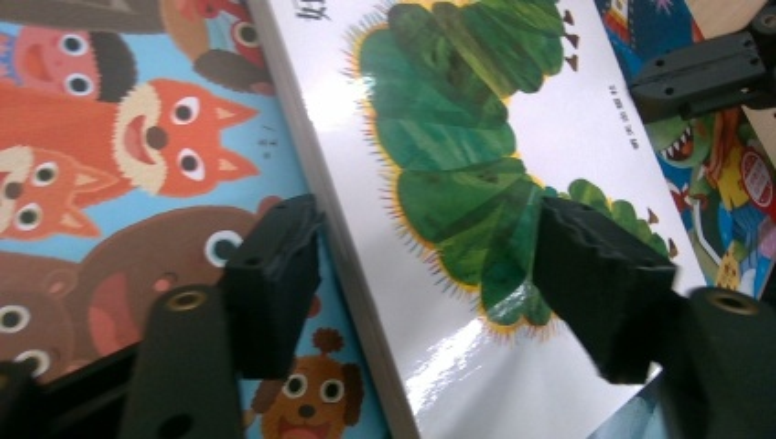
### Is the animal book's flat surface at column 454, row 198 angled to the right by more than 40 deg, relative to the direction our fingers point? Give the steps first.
Normal (right, down, forward): (0.44, -0.19, -0.88)
Fingers: (0.00, -0.30, 0.95)
Result: No.

